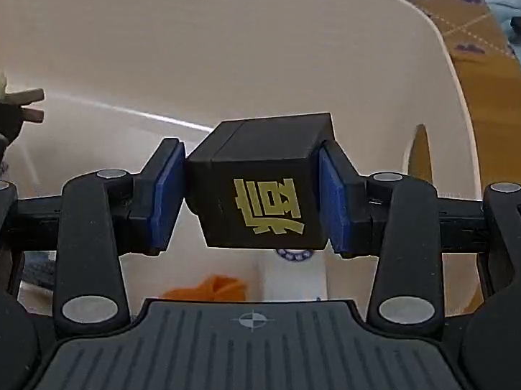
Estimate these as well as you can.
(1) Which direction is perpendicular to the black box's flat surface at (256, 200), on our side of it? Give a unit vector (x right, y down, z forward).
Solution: [-0.22, 0.55, -0.80]
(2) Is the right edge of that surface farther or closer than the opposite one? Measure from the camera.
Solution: closer
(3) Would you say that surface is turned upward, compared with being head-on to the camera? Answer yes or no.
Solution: no
